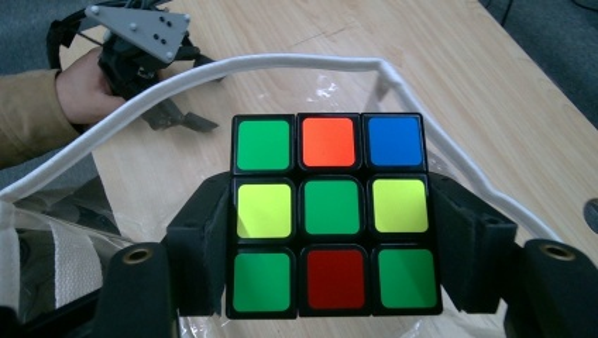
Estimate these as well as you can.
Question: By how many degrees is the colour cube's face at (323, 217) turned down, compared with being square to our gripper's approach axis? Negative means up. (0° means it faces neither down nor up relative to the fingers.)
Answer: -34

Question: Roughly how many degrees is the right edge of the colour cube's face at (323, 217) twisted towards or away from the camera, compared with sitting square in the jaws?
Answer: Towards the camera by 1°.

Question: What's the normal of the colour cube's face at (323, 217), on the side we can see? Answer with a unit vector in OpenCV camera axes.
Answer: x=-0.01, y=-0.28, z=-0.96

